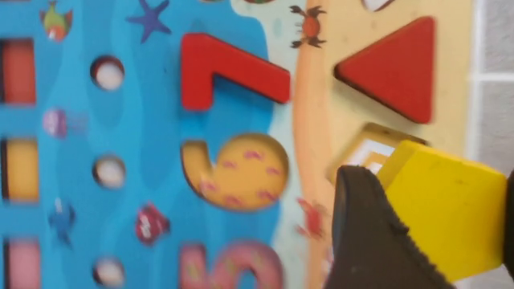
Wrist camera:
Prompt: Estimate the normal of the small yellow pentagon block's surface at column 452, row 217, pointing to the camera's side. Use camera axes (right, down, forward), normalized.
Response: [-0.05, 0.19, -0.98]

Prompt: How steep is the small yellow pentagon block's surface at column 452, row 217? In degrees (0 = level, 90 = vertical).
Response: 1°

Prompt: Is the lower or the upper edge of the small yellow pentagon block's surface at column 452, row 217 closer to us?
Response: upper

